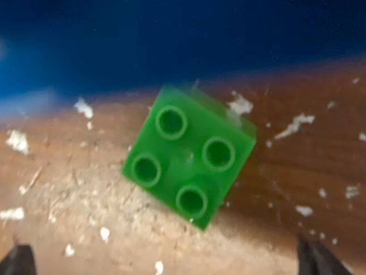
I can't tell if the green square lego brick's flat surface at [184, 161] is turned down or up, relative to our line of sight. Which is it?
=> down
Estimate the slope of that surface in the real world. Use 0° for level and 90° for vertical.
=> 2 degrees
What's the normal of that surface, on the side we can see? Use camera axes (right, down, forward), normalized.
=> [-0.16, 0.22, -0.96]
